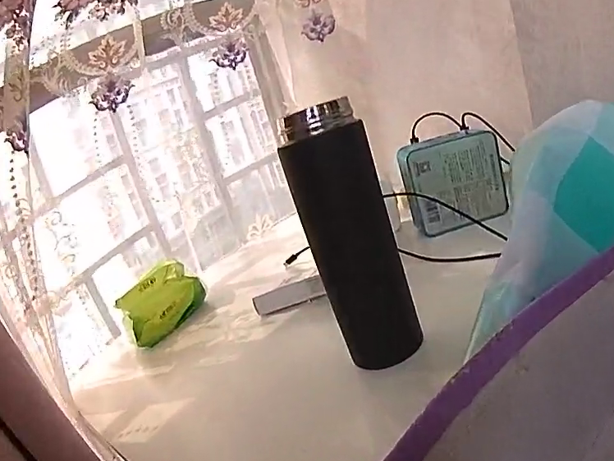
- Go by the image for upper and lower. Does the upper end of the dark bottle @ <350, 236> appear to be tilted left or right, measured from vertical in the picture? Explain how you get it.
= Ends: upper <313, 106>; lower <391, 366>
Result: Left.
